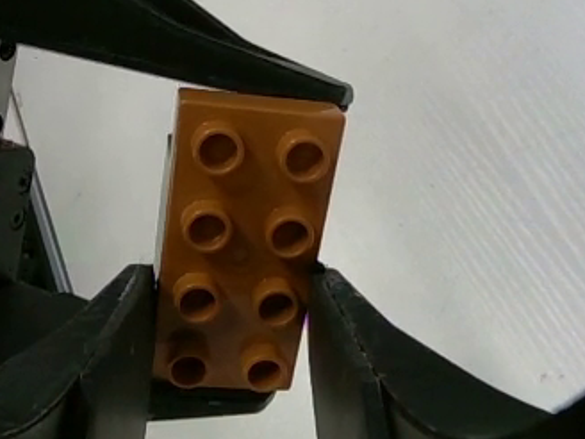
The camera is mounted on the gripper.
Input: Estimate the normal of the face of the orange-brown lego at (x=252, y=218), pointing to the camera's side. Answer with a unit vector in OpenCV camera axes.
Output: x=0.15, y=0.37, z=-0.92
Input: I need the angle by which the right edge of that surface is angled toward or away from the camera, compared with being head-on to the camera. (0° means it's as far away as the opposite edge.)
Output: 6 degrees away
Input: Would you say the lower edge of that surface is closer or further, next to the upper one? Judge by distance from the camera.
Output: Further
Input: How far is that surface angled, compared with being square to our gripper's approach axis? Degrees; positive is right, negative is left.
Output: 6
